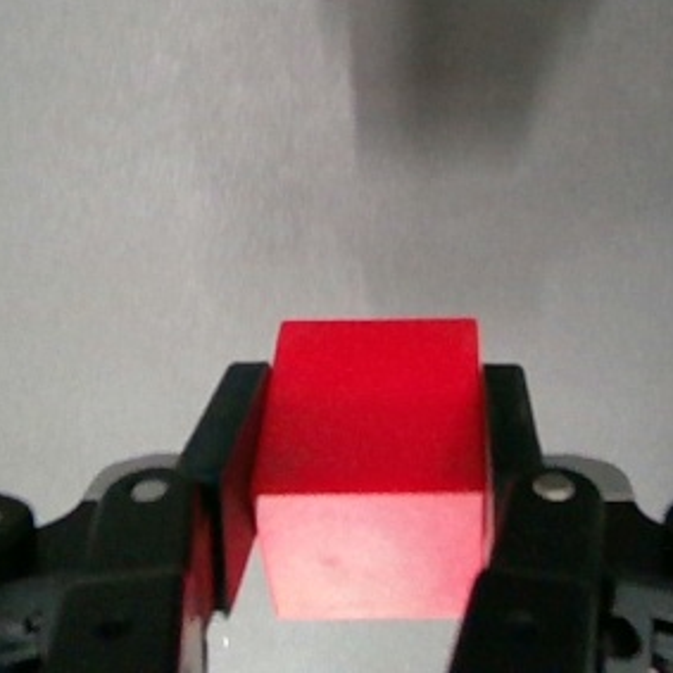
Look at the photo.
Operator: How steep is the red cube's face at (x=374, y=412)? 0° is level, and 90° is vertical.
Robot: 89°
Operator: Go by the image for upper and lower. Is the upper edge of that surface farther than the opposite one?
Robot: Yes
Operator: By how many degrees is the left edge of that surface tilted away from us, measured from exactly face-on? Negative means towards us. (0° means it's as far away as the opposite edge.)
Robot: 1
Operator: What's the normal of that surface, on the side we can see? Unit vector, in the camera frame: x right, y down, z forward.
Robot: x=-0.04, y=-0.66, z=-0.75
